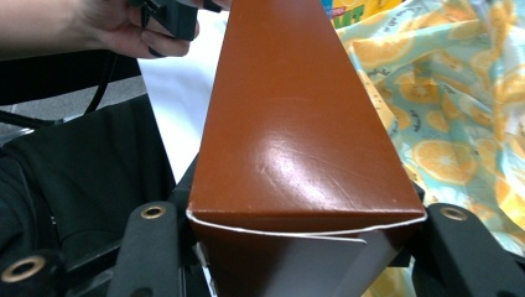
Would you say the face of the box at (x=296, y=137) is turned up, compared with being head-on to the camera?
Yes
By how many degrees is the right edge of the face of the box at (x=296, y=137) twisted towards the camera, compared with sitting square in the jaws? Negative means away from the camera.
-1
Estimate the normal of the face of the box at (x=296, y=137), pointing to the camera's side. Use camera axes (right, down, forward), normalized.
x=0.03, y=-0.68, z=-0.73
